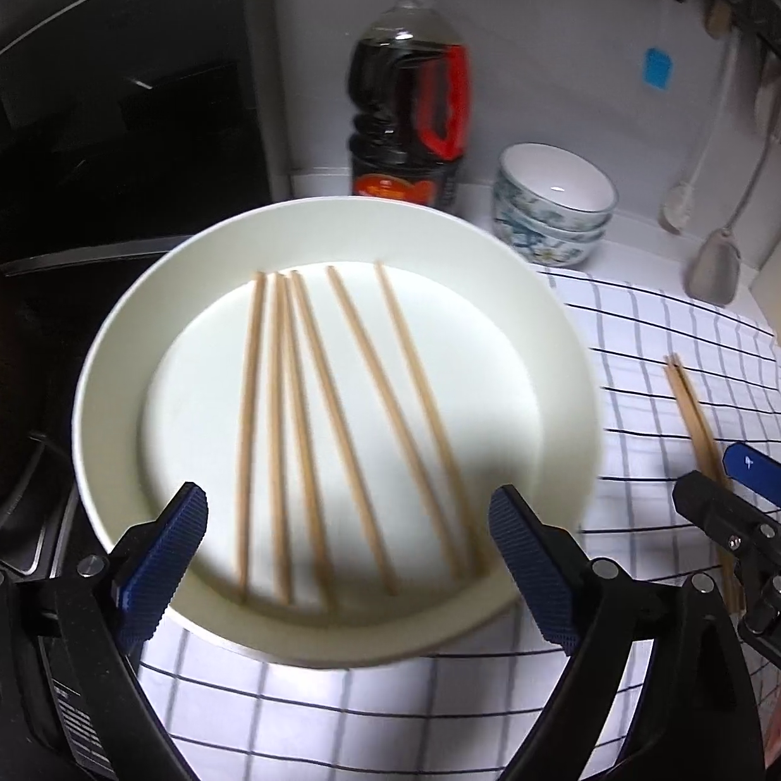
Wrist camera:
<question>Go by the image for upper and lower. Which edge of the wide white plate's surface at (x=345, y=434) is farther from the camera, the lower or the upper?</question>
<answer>The upper edge</answer>
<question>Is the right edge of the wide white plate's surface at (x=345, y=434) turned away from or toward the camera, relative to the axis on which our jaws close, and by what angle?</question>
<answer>Toward the camera by 1°</answer>
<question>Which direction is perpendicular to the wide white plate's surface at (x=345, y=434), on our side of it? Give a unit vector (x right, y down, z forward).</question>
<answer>[0.08, -0.52, -0.85]</answer>
